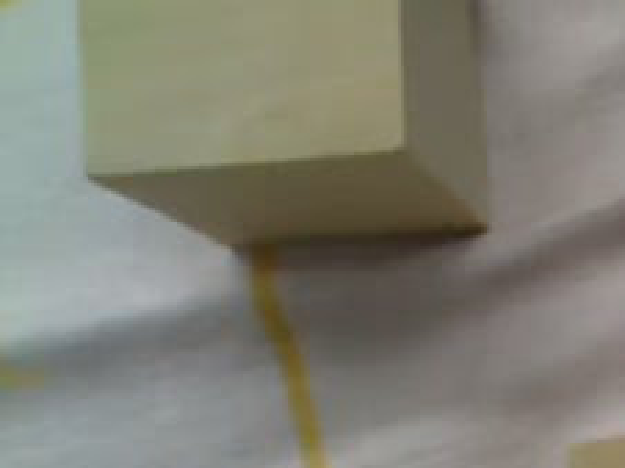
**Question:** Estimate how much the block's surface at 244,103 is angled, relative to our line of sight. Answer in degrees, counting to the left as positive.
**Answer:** 25

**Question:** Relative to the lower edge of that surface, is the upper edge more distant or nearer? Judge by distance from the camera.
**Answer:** more distant

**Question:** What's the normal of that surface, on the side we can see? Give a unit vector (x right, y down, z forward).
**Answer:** x=-0.37, y=-0.24, z=-0.90

